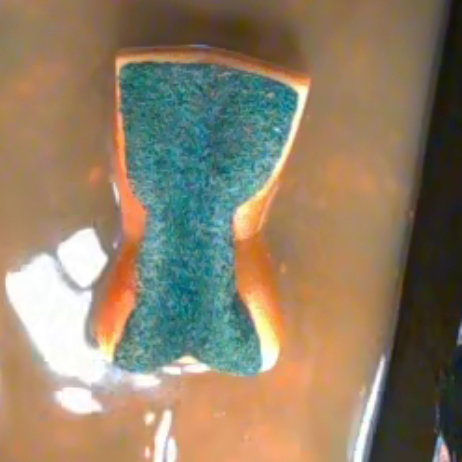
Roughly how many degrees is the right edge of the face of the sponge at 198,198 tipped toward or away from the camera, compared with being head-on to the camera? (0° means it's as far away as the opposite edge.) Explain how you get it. Normal (right, down, forward): [0.04, 0.26, -0.96]
Result: 0°
